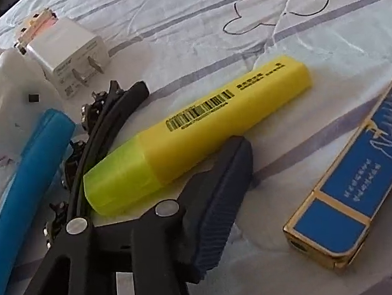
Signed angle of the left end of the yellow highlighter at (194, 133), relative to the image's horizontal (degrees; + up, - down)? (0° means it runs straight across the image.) -32
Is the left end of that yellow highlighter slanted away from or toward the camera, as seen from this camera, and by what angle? 6° toward
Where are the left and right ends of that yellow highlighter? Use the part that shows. (87, 201) and (305, 63)
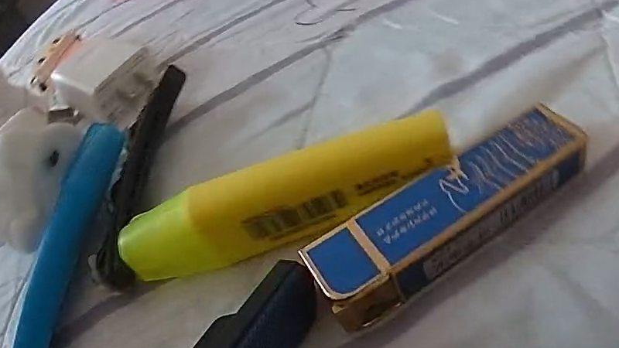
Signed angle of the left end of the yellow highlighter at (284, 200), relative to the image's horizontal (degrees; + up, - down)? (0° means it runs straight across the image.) -22
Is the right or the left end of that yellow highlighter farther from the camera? left
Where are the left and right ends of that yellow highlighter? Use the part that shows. (124, 266) and (448, 135)
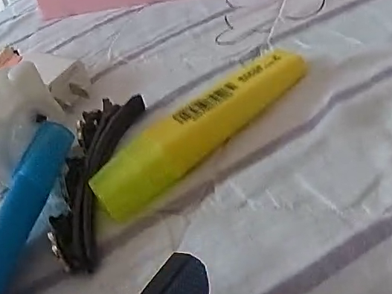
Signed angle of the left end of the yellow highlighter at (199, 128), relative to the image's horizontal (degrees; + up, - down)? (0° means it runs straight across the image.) -37
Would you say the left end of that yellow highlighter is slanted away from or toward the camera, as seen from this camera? toward
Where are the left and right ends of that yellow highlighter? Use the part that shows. (101, 204) and (301, 56)
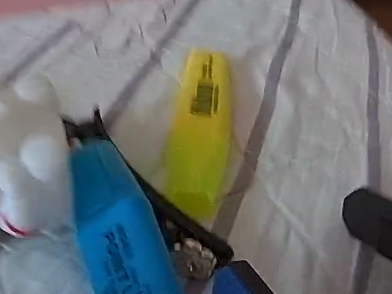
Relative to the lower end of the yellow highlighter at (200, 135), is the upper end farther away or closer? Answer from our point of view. farther away
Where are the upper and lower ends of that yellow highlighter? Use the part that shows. (206, 50) and (189, 219)
